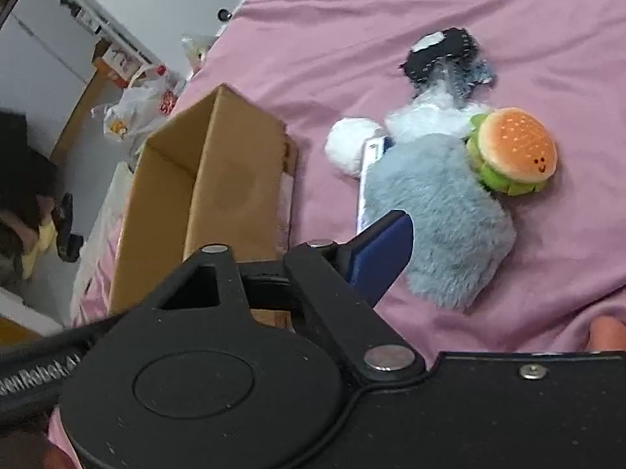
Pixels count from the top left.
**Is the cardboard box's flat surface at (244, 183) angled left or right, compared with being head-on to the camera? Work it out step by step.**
Normal (right, down, forward): x=0.61, y=-0.28, z=-0.75
Result: Right.

